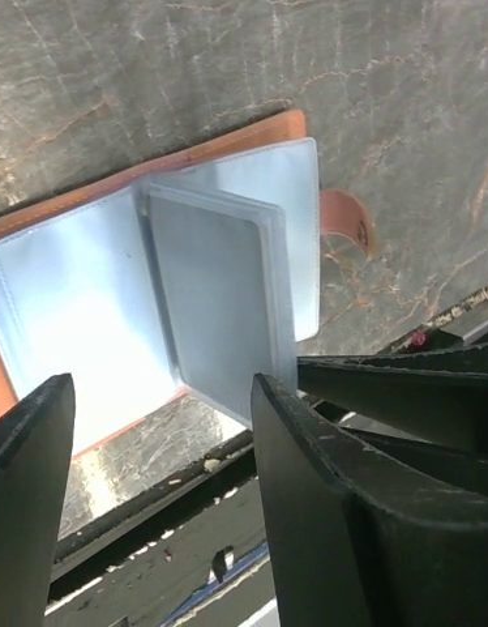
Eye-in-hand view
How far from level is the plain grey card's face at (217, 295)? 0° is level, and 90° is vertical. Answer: 83 degrees.
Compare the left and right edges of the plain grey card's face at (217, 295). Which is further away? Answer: The left edge.
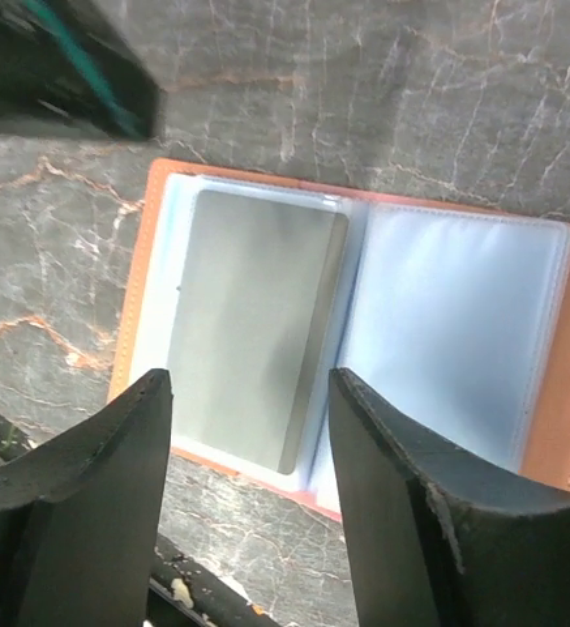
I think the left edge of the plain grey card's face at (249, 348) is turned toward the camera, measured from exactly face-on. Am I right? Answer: No.
